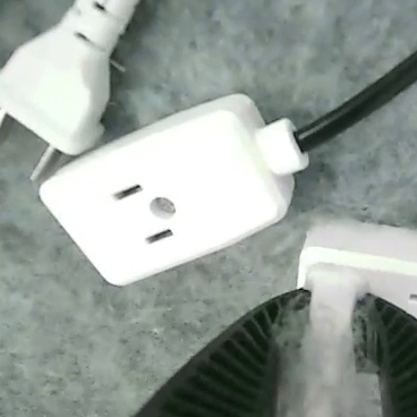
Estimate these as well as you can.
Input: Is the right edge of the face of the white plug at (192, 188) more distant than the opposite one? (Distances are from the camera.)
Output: No.
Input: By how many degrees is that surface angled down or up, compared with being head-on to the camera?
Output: 28 degrees down.
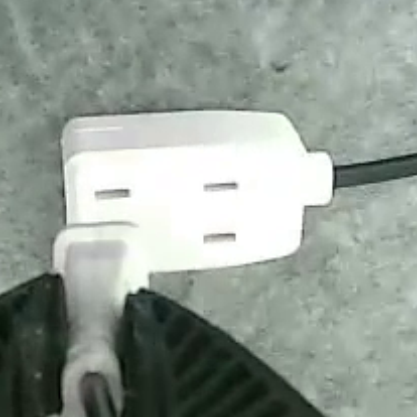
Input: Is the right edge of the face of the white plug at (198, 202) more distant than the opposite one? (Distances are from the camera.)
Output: Yes.
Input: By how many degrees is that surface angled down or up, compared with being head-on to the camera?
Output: 23 degrees down.
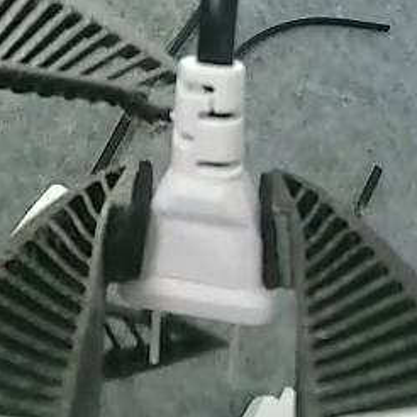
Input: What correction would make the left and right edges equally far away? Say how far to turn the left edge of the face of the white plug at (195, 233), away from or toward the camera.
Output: Turn it 5 degrees toward the camera.
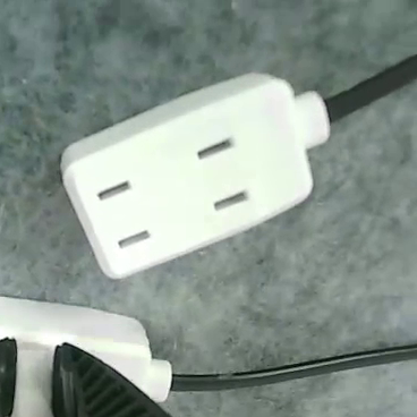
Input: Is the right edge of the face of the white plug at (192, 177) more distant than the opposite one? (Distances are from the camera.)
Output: Yes.
